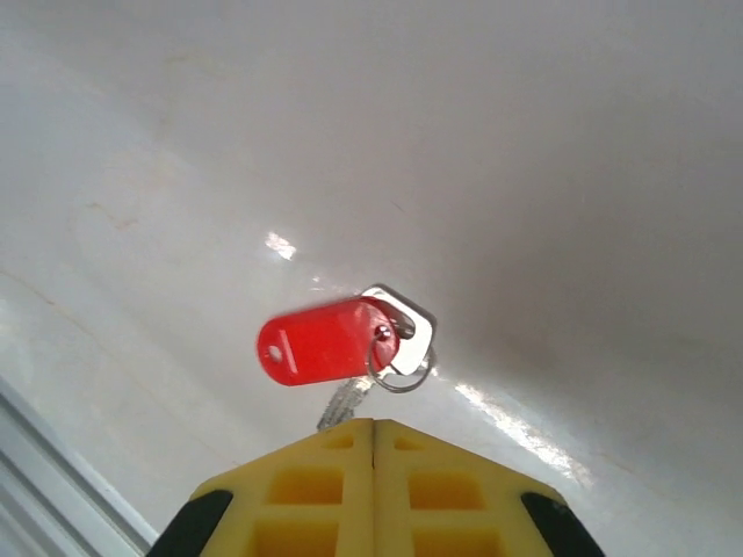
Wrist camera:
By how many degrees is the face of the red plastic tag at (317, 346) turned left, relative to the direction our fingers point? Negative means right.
23

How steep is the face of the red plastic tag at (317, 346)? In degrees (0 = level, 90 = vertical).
1 deg

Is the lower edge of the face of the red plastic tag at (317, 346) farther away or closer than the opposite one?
Farther away

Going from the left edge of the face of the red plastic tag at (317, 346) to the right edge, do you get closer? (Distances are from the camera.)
Yes

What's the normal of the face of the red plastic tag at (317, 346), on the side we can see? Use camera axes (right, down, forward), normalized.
(-0.38, 0.17, -0.91)

